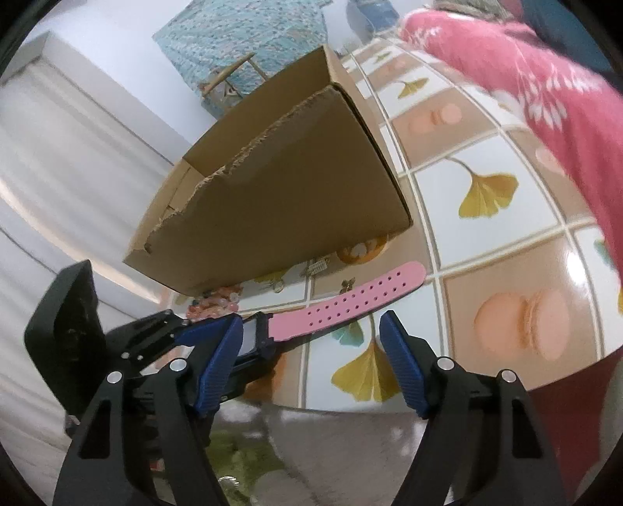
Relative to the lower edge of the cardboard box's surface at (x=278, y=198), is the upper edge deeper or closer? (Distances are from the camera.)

closer

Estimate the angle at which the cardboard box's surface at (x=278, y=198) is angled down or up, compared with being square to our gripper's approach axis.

down by 44 degrees

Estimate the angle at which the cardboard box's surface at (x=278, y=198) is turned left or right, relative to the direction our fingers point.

left by 2 degrees

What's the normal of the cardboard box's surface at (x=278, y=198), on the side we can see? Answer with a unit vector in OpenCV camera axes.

[-0.02, 0.84, -0.54]

